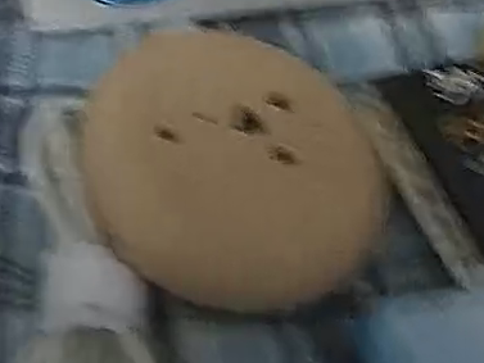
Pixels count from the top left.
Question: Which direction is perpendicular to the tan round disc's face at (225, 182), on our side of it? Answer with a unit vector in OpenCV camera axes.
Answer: [0.31, -0.53, -0.79]

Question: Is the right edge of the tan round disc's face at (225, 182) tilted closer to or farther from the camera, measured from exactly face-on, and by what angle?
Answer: 20° farther from the camera

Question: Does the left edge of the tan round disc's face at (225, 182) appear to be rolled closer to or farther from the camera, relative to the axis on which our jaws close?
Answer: Closer to the camera

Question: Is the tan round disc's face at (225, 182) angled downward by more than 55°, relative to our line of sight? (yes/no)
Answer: No

